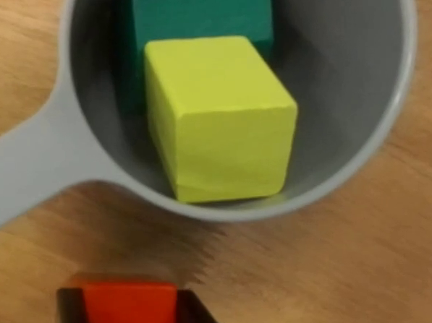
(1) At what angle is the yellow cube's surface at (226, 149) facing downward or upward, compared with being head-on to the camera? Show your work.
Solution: Normal (right, down, forward): x=0.28, y=0.59, z=-0.76
Result: 37 deg down.
